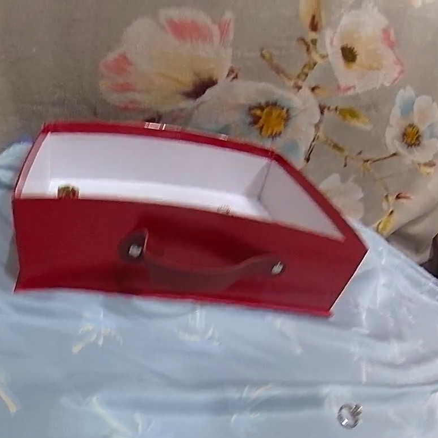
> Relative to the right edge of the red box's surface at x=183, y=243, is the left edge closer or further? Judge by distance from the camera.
closer
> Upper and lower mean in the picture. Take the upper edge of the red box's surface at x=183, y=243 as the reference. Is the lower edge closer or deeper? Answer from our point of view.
deeper
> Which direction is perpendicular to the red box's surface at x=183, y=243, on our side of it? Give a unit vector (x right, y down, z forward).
(0.26, 0.49, -0.83)
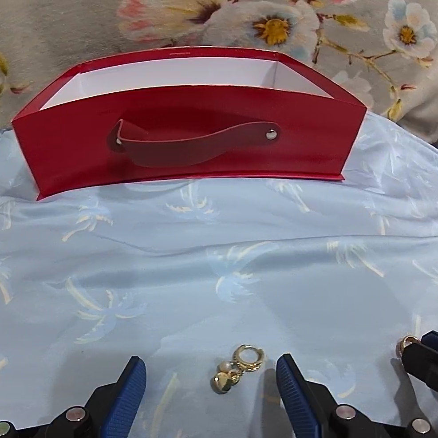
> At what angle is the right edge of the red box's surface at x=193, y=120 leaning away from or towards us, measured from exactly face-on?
away by 6 degrees
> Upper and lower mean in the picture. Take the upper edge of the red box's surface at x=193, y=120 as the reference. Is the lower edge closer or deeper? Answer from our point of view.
deeper
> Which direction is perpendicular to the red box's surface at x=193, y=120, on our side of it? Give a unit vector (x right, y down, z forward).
(0.17, 0.67, -0.72)
